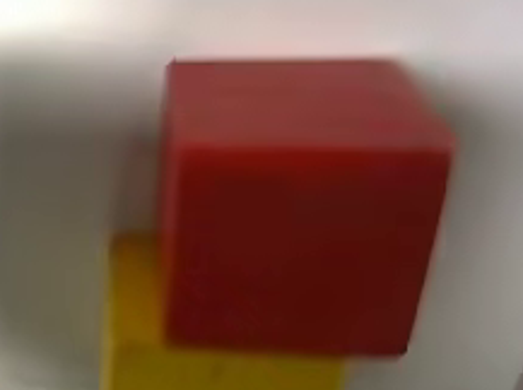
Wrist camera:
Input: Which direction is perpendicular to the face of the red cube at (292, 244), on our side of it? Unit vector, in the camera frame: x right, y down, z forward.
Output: (0.13, 0.46, -0.88)
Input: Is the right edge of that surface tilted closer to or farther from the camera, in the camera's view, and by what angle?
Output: 10 deg farther
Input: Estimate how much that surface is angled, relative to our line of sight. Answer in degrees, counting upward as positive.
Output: -31
